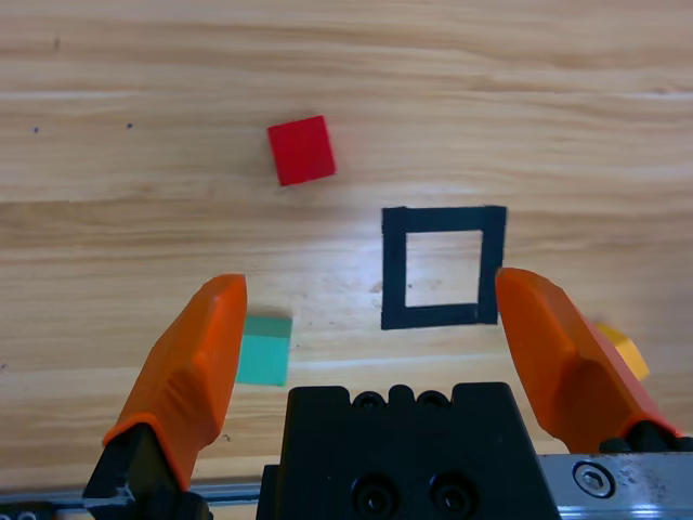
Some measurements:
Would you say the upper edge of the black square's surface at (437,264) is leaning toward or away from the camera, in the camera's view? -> toward
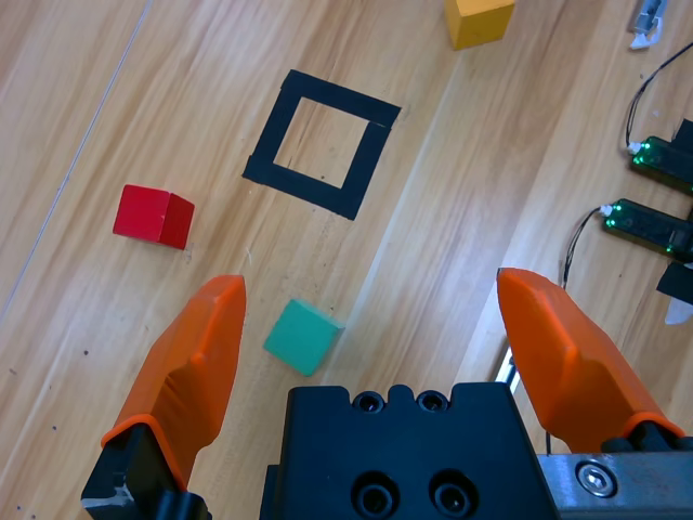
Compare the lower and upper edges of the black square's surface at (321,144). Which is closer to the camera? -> lower
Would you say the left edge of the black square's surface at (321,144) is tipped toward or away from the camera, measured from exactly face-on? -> away
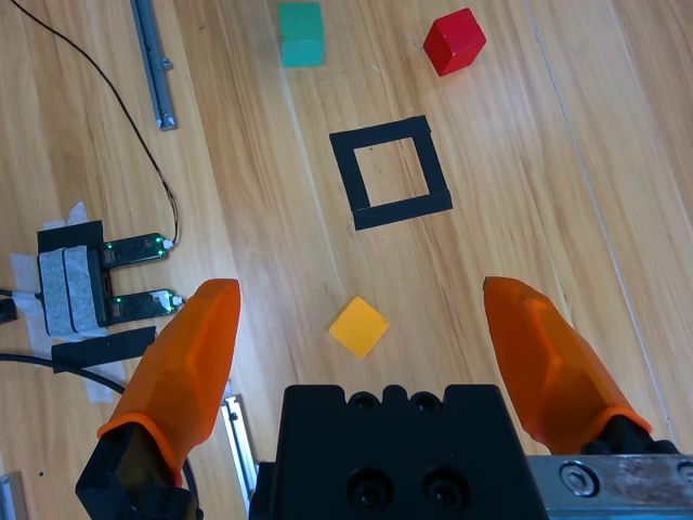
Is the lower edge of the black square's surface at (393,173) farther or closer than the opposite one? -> closer
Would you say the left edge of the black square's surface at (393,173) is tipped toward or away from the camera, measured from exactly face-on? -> toward
